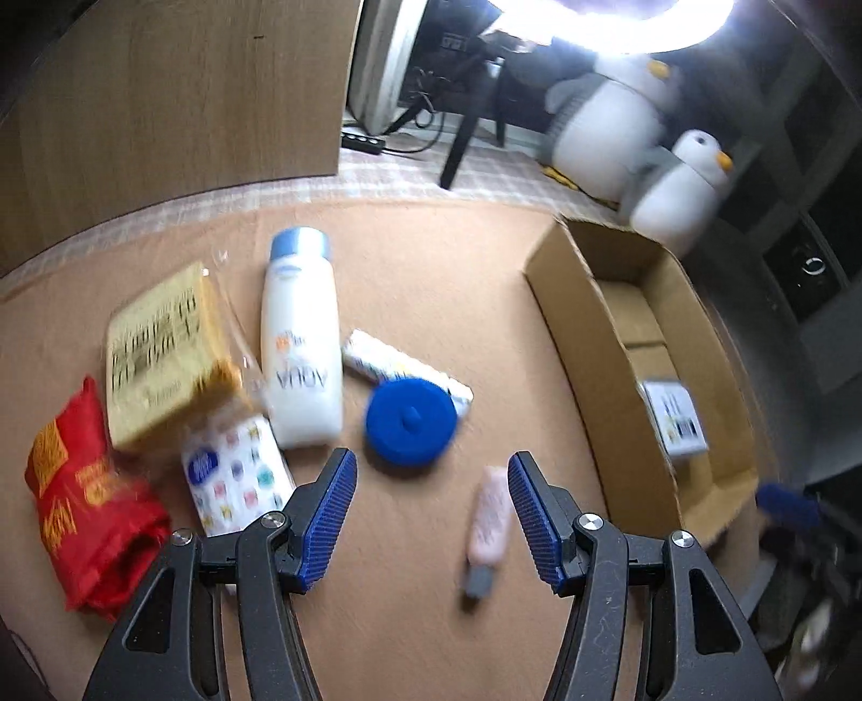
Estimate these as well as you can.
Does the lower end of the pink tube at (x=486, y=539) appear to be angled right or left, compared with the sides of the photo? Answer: left
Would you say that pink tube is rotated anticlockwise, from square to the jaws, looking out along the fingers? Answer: no
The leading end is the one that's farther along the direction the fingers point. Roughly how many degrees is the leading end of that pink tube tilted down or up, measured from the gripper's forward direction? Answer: up by 50°
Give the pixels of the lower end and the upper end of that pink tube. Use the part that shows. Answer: (x=470, y=611) and (x=499, y=466)
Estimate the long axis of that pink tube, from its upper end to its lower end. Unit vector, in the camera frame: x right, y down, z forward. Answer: x=-0.20, y=0.86, z=-0.46
